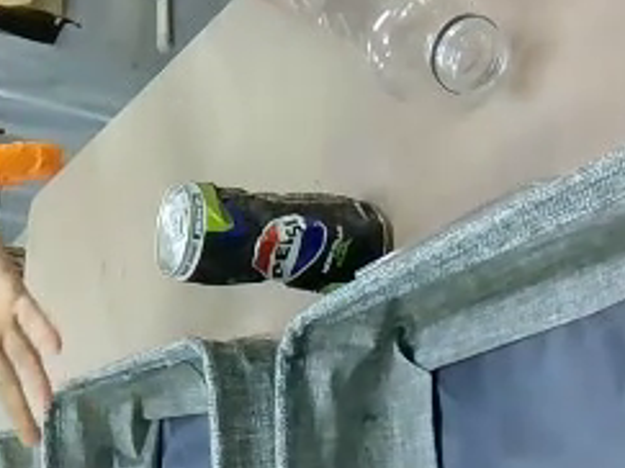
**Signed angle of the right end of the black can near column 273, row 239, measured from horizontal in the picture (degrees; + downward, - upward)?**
3

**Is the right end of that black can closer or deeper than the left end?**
deeper

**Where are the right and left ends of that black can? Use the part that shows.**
column 389, row 246 and column 157, row 234

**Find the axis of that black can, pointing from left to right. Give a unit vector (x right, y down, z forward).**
x=0.86, y=0.05, z=0.50

